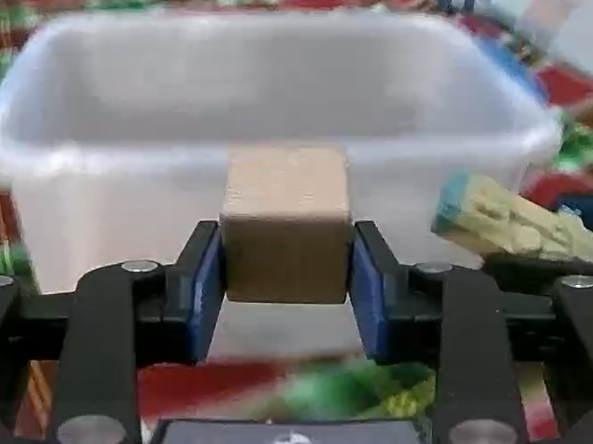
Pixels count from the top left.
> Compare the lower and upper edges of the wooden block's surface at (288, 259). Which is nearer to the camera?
Upper.
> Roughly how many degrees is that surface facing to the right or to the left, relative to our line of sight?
Left by 2°.
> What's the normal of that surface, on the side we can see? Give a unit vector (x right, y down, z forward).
x=-0.03, y=0.39, z=-0.92
